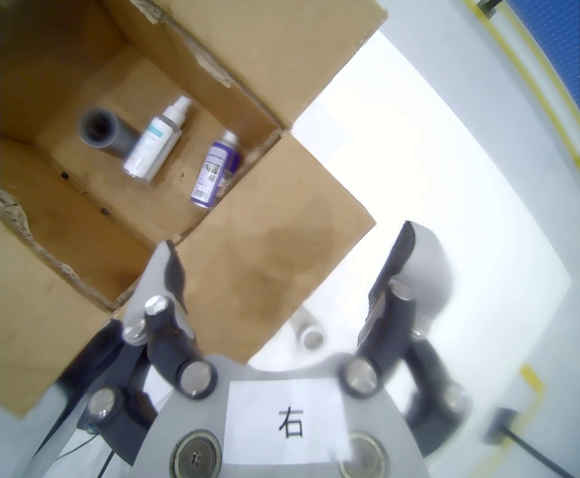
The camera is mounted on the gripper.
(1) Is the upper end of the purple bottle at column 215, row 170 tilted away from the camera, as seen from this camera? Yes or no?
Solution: yes
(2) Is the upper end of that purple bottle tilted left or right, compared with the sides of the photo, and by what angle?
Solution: right by 29°
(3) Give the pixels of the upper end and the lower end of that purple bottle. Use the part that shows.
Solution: column 235, row 135 and column 196, row 205
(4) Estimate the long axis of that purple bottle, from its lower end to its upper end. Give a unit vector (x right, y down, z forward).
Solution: (0.43, -0.90, 0.09)
